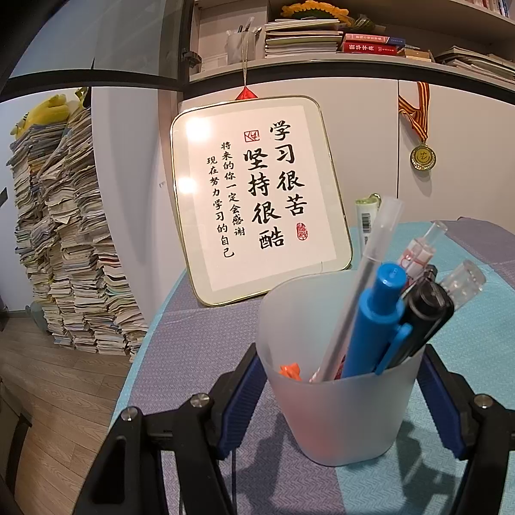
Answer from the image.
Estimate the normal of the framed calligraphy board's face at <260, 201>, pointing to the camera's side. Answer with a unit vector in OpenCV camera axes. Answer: [0.07, -0.03, -1.00]
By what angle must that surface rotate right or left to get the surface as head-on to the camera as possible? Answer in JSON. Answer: {"turn": "left", "degrees": 5}
